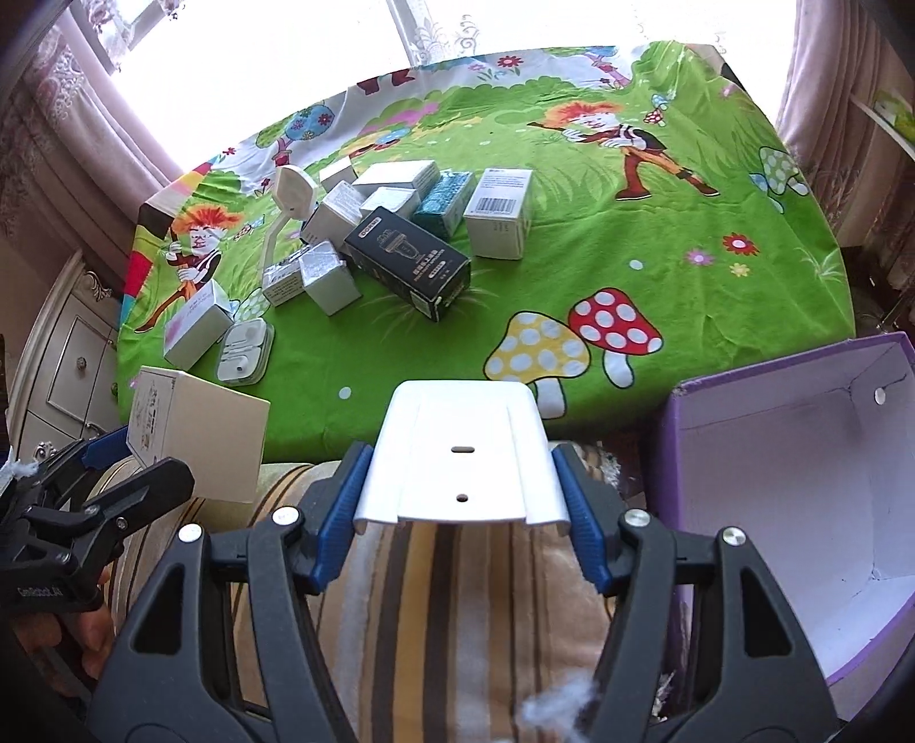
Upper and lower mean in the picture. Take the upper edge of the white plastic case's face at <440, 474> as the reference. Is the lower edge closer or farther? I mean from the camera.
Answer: closer
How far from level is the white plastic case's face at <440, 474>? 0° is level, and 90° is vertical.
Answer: 39 degrees
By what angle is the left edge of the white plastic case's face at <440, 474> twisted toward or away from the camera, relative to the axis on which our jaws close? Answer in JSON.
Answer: {"direction": "toward", "degrees": 1}
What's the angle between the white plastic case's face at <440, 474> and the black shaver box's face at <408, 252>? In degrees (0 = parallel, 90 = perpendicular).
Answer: 51 degrees
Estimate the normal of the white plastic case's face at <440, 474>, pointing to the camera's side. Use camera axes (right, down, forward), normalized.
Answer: x=0.02, y=-0.90, z=-0.44
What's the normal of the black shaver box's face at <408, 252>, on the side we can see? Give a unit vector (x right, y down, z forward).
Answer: x=-0.04, y=-0.23, z=-0.97
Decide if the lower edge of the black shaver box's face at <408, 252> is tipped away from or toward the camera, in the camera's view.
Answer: toward
